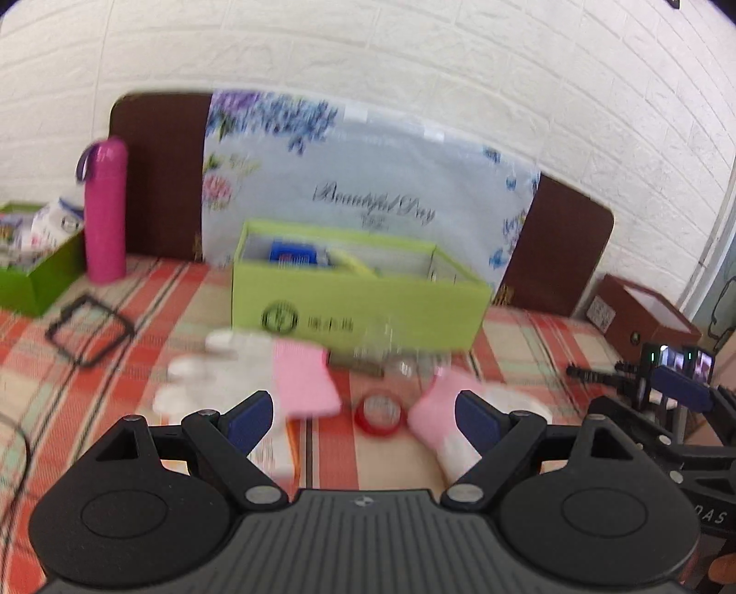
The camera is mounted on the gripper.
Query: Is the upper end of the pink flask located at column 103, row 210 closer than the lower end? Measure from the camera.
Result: yes
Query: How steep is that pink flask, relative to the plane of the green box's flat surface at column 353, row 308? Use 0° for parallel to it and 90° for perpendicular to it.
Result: 1°
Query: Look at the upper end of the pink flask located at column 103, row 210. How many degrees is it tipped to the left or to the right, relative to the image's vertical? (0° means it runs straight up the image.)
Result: 0°
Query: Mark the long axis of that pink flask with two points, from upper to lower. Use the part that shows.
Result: column 108, row 137 and column 107, row 283
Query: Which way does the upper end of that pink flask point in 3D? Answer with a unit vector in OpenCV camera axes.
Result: (0.22, -0.89, -0.39)
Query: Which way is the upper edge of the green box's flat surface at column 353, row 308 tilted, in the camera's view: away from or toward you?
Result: toward
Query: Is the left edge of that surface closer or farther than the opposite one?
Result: closer
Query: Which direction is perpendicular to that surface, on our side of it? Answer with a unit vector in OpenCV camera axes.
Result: (0.24, 0.46, -0.85)
